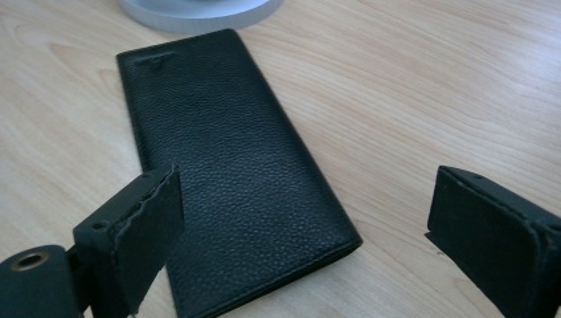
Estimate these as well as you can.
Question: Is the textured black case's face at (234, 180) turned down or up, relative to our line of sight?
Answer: up

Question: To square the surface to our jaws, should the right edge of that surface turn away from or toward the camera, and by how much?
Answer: turn it 1° toward the camera

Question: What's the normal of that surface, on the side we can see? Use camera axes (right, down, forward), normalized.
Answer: [0.03, -0.54, -0.84]

